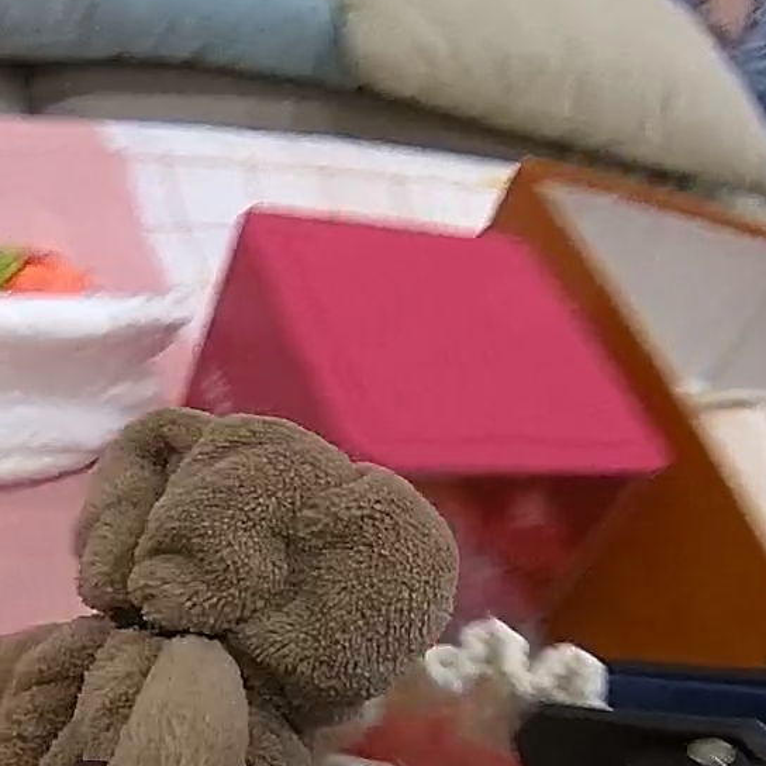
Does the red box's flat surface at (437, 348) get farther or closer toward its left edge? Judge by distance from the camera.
closer

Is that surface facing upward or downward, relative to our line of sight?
upward

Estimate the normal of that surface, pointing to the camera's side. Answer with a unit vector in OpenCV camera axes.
x=0.38, y=-0.71, z=-0.60

